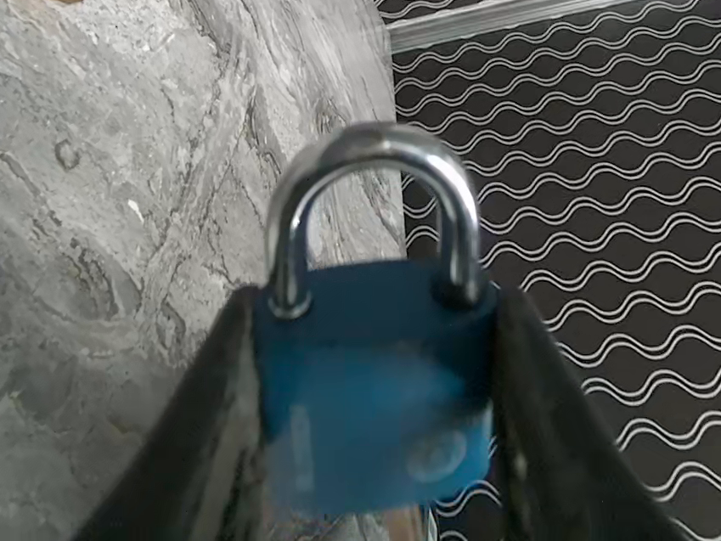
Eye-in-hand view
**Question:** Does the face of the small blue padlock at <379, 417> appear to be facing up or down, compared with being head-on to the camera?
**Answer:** Down

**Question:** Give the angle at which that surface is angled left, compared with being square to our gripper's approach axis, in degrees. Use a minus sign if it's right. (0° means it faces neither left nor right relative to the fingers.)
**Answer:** -5

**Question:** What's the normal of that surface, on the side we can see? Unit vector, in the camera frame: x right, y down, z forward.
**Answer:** [0.06, 0.70, -0.71]

